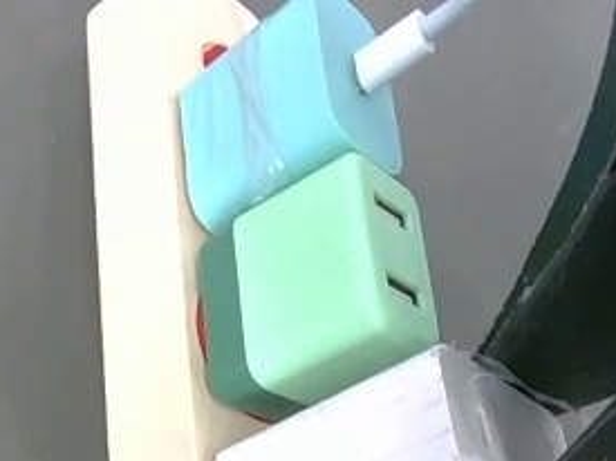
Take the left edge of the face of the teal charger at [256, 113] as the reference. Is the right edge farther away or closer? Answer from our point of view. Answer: closer
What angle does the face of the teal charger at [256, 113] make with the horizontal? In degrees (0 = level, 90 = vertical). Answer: 51 degrees
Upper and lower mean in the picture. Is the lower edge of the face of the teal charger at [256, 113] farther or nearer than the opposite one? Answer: nearer
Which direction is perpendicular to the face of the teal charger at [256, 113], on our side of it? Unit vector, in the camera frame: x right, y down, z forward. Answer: (-0.58, -0.35, -0.73)
